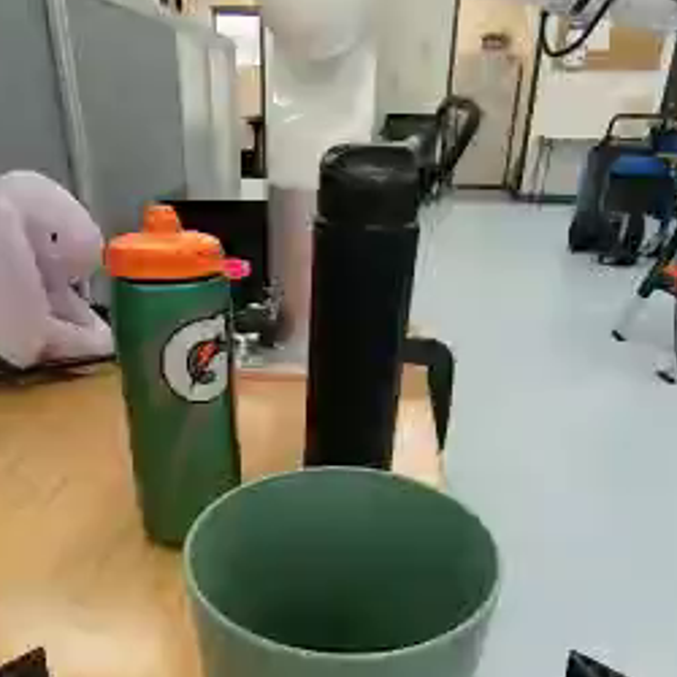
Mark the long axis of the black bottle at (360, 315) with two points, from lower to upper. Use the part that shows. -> (350, 466) and (371, 141)
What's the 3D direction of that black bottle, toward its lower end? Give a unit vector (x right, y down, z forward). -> x=-0.04, y=0.93, z=0.36
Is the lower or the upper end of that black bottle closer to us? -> Upper.
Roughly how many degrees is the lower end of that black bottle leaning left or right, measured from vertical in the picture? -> Left by 4 degrees.
